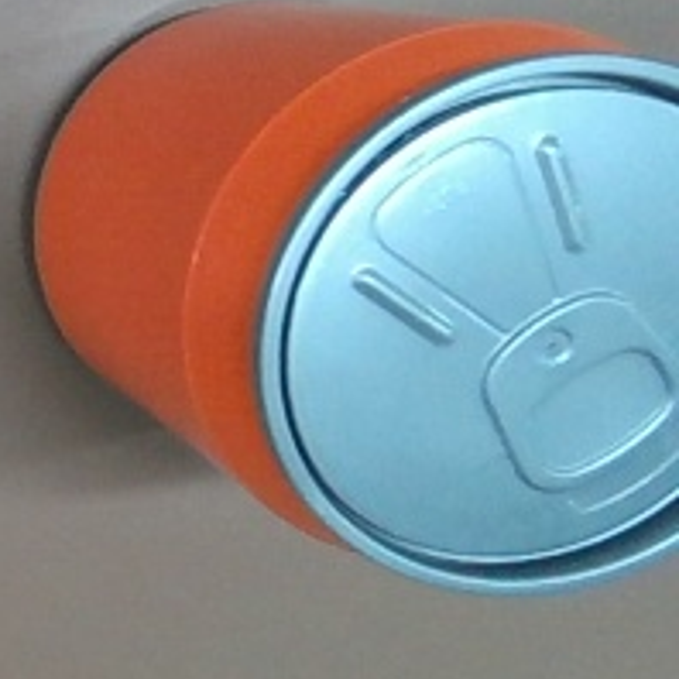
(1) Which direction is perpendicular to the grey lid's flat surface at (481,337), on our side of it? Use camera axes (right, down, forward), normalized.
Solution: x=0.44, y=0.28, z=-0.85
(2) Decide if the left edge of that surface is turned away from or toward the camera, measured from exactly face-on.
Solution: toward the camera
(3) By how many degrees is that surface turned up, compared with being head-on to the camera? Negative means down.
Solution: -18
